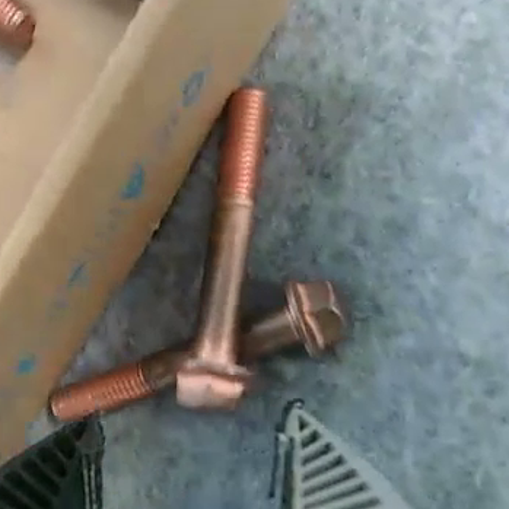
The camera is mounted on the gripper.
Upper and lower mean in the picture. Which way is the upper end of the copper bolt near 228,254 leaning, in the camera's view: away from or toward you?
Away from me.
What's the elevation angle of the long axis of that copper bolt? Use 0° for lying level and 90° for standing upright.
16°.
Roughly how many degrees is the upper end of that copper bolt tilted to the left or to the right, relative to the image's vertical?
8° to the right.
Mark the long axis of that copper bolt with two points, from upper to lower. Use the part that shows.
251,87 and 206,409
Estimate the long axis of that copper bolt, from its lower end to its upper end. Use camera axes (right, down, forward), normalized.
x=0.11, y=-0.92, z=0.38
